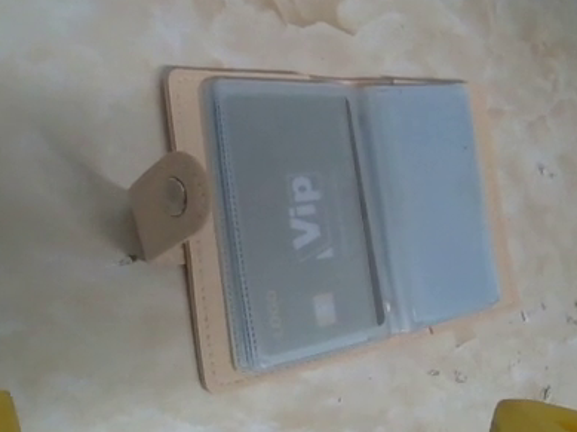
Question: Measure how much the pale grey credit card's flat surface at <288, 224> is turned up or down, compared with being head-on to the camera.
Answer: 7° up

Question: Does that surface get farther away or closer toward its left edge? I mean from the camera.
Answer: closer

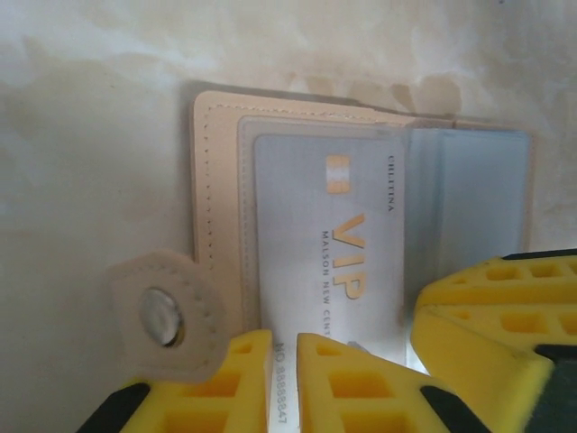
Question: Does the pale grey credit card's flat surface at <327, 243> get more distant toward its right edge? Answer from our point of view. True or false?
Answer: true

